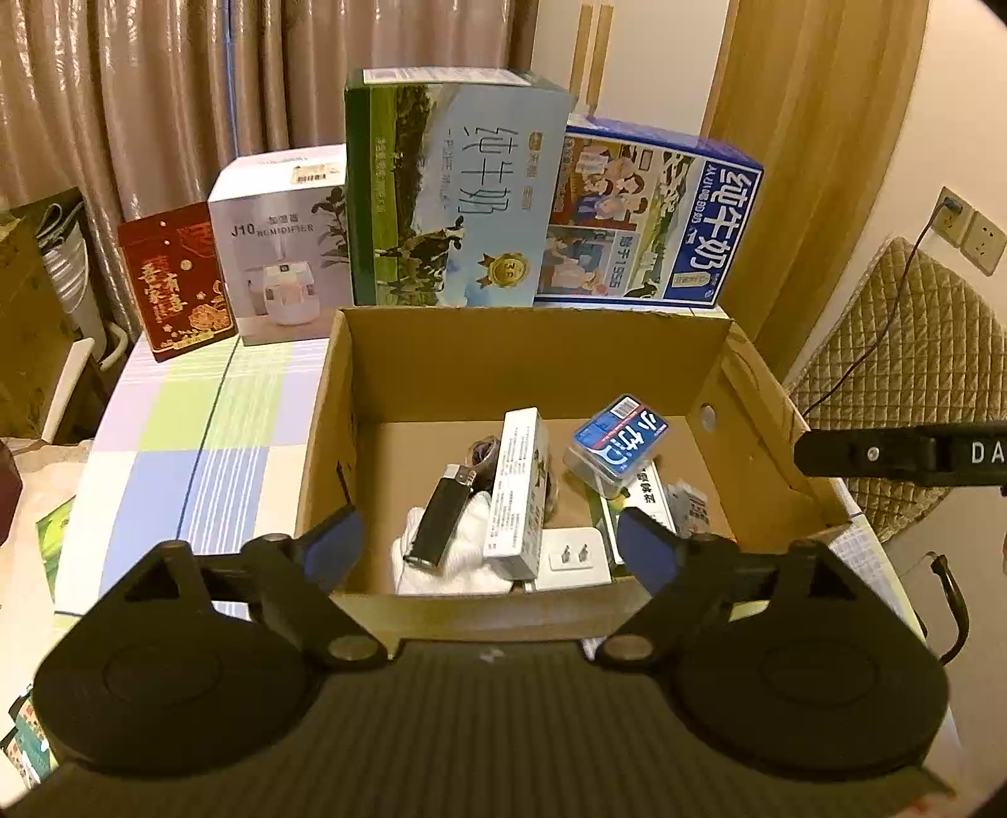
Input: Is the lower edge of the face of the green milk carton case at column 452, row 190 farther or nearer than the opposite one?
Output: Farther.
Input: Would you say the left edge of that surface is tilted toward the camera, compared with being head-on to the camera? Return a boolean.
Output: True
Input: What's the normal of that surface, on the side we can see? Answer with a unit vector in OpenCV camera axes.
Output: (0.26, 0.75, -0.61)
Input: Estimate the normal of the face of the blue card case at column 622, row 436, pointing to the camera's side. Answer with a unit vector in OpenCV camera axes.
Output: (0.10, -0.67, -0.73)
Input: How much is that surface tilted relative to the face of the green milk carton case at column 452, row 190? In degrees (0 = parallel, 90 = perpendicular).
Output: 89 degrees.
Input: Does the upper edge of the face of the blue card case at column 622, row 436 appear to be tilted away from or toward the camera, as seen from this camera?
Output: Away from the camera.
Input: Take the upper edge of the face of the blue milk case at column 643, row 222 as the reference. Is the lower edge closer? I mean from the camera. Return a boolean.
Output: False
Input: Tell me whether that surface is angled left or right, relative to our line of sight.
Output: Right.
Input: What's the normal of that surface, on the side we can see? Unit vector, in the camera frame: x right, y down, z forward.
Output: (0.14, 0.73, -0.67)
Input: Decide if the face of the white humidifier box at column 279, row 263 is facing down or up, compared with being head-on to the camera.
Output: Down.
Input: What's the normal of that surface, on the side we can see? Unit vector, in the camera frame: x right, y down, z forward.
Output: (0.25, 0.74, -0.63)
